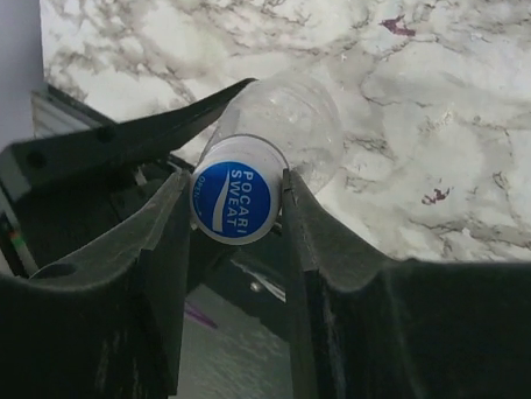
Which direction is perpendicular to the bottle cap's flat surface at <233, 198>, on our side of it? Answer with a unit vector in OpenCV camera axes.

x=0.03, y=0.22, z=-0.98

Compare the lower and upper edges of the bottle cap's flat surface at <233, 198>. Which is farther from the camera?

Lower.

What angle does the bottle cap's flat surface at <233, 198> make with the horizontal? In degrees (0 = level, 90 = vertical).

42°.

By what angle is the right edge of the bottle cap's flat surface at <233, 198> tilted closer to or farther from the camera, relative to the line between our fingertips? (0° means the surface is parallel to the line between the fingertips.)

2° farther.

